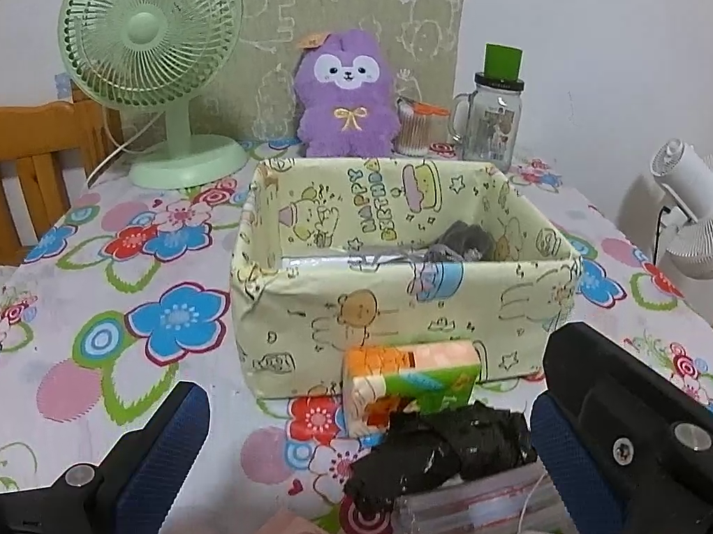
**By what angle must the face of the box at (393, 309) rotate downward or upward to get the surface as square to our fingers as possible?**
turn it 21 deg upward

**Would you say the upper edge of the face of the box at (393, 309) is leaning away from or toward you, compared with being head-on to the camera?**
toward me

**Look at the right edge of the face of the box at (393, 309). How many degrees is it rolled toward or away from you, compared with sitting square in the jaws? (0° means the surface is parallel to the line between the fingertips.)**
9 deg away from me

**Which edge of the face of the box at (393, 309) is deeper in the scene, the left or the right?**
the right edge

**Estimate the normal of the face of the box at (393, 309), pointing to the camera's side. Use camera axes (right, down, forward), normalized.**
(0.13, 0.59, -0.80)

